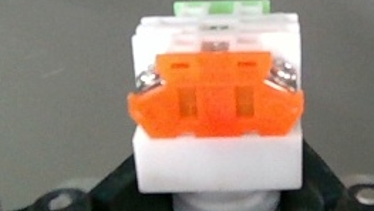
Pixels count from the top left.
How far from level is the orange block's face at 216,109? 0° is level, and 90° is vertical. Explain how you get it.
Normal (right, down, forward): (-0.15, 0.52, -0.84)
Up: (-0.25, 0.58, -0.77)
Result: 8°

